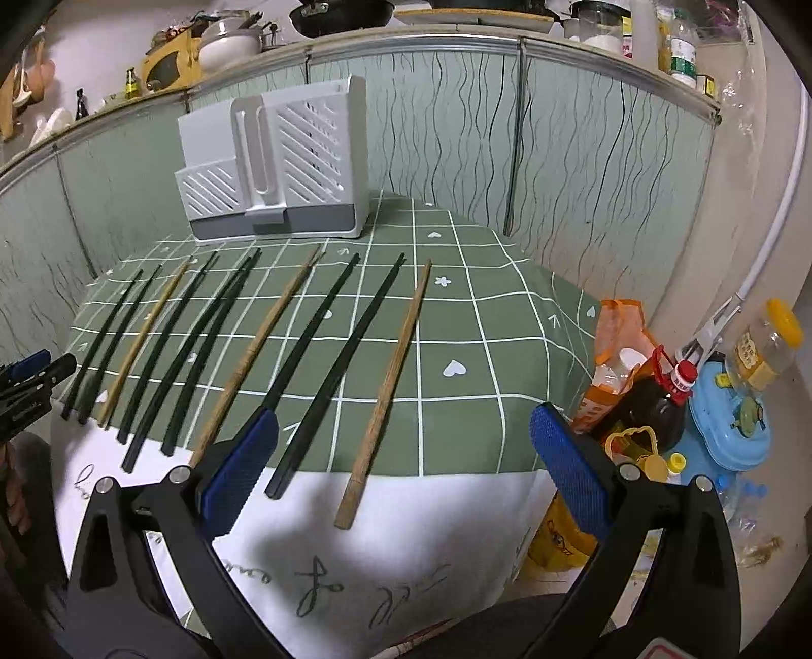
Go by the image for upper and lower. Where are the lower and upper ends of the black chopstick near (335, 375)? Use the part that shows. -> (271, 498) and (404, 253)
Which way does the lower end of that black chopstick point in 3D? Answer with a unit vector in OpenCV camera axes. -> (-0.28, 0.67, -0.69)
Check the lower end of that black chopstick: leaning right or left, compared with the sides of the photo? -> left
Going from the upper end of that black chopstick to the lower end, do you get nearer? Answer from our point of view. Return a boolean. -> true
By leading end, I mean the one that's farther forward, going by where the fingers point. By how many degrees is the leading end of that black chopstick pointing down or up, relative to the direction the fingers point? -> 28 degrees up
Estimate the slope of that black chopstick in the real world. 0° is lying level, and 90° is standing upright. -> 1 degree
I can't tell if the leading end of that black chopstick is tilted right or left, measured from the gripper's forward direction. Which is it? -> right
